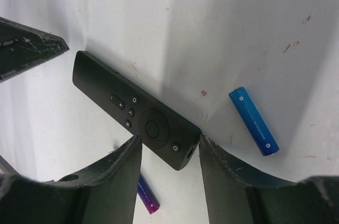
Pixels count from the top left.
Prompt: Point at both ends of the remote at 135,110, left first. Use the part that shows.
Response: 71,58 and 192,156

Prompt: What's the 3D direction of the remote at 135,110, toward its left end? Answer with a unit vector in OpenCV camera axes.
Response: (-0.73, -0.54, 0.42)

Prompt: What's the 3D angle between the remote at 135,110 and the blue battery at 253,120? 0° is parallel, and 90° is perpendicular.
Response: 31°

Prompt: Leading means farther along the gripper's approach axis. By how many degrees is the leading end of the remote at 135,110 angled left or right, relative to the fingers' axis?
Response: 47° left

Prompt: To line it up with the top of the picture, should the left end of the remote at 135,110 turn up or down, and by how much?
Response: Turn it 39° down

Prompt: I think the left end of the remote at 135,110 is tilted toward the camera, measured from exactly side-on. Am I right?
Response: No

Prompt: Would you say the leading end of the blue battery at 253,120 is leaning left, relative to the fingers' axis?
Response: Yes

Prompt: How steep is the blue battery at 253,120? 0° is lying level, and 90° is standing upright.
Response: 0°

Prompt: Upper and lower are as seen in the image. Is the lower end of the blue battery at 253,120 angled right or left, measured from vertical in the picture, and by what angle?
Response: 29° right

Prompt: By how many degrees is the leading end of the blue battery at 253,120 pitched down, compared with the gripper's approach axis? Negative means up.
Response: -30

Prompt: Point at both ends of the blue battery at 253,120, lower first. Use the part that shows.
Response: 271,154 and 236,89

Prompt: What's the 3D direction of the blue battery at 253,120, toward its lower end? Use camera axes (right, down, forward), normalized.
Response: (0.44, 0.89, -0.16)

